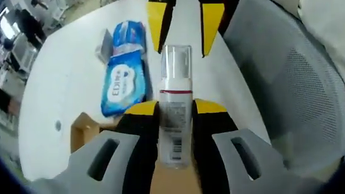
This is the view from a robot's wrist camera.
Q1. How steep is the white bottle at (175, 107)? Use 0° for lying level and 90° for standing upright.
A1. 19 degrees

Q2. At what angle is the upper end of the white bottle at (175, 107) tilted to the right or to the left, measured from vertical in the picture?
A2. 1 degree right

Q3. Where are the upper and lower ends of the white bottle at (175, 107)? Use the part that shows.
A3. (176, 45) and (174, 167)

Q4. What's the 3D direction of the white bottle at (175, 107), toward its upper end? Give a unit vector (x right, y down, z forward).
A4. x=0.02, y=-1.00, z=-0.01

